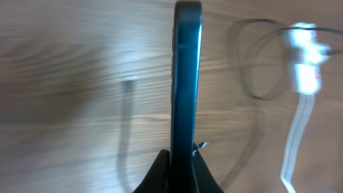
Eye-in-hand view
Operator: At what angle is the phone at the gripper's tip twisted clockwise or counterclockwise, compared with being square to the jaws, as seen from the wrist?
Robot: CW by 1°
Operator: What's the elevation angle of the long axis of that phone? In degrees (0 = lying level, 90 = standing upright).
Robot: 4°
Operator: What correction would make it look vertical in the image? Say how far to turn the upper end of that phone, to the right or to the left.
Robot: turn it left by 3°
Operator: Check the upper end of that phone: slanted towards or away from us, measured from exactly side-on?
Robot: towards
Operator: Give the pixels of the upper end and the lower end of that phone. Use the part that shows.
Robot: [188, 1] and [179, 191]
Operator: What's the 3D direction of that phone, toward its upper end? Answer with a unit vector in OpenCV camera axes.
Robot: x=0.03, y=-0.97, z=-0.24
